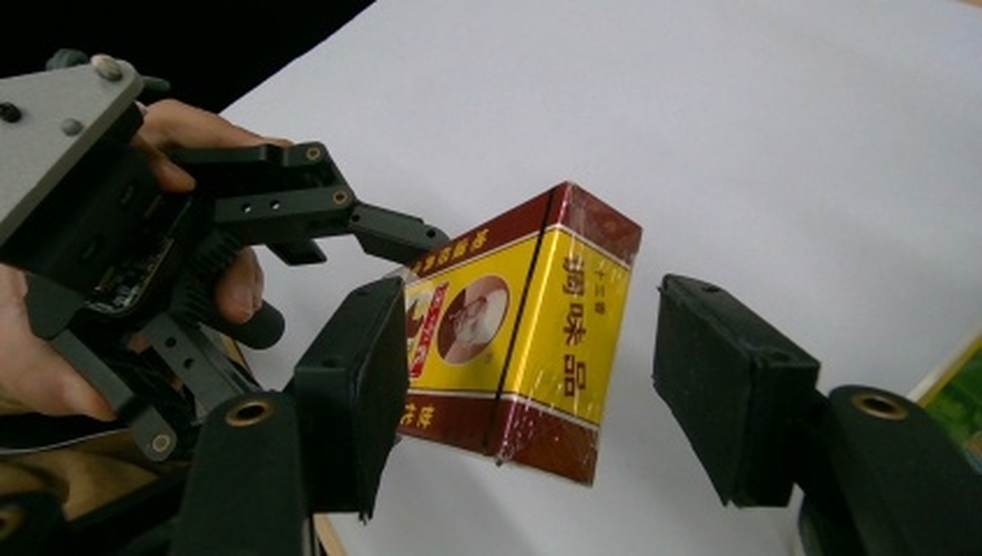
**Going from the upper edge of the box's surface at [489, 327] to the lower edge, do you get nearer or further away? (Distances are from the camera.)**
Nearer

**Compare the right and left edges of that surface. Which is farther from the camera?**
Left

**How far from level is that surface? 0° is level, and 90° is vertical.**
40°

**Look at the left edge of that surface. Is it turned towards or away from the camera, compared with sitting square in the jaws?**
Away

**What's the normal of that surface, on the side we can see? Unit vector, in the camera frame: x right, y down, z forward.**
[-0.80, -0.39, -0.45]

